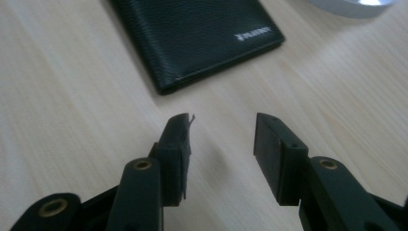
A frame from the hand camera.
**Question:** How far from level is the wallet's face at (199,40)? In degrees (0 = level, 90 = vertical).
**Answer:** 1 degree

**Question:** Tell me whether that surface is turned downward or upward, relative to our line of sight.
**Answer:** up

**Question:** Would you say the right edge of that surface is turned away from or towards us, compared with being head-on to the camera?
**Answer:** away

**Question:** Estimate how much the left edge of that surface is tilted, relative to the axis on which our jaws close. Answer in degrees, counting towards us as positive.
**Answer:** 13

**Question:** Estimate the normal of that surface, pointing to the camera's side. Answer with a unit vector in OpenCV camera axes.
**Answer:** (0.23, -0.29, -0.93)

